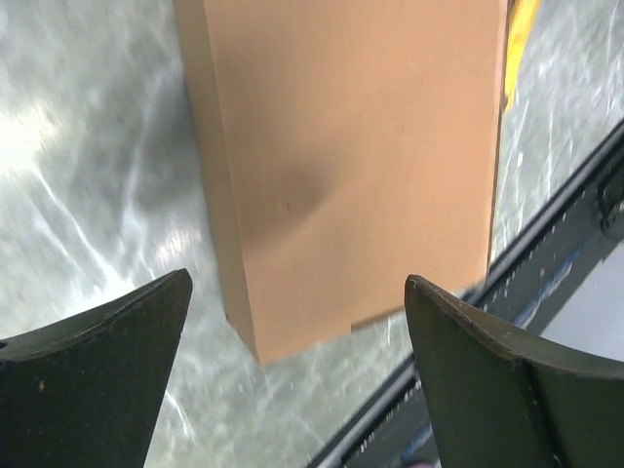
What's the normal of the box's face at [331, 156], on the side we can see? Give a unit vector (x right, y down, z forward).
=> x=0.46, y=0.28, z=-0.84
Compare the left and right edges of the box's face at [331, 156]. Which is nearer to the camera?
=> Left.
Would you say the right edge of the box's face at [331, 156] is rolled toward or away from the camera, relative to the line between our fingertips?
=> Away.
